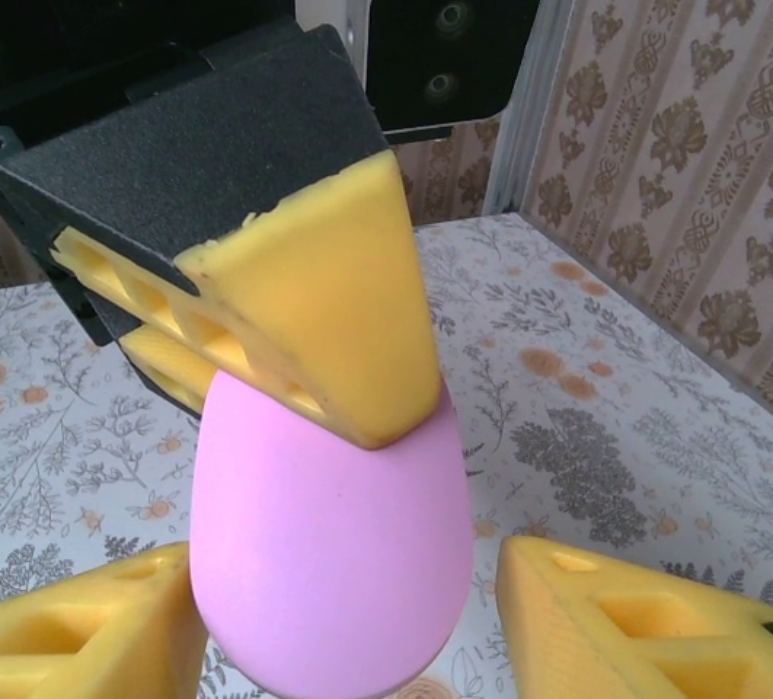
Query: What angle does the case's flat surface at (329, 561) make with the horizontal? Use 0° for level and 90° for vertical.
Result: 22°
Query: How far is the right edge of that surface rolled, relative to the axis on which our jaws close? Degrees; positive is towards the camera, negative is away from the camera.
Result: -4
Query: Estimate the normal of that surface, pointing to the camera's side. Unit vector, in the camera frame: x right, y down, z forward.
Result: (0.12, -0.47, -0.88)
